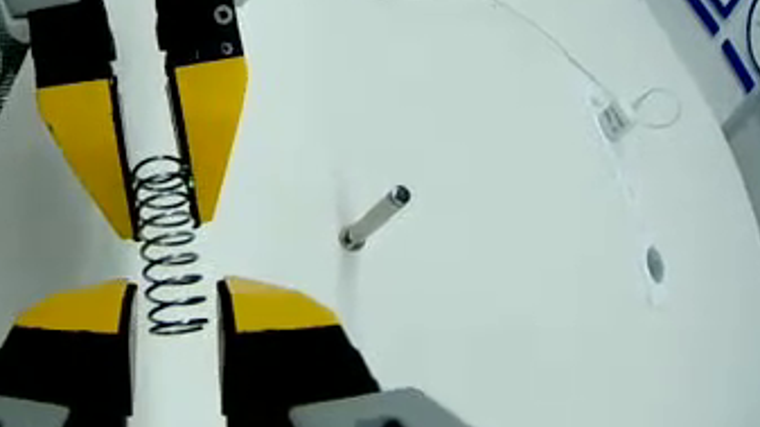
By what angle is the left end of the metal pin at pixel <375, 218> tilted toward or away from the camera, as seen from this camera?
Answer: 51 degrees away from the camera.
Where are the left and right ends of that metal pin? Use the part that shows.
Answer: <343, 247> and <407, 188>
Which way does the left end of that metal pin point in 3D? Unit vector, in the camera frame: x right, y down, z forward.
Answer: (-0.47, 0.43, 0.77)
